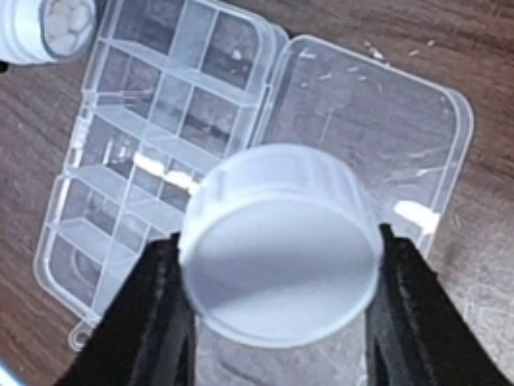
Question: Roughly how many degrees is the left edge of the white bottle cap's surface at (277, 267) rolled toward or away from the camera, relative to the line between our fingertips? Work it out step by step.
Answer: Normal (right, down, forward): [0.00, 0.48, -0.88]
Line between the fingertips: [1.00, -0.01, -0.04]
Result: Toward the camera by 2°

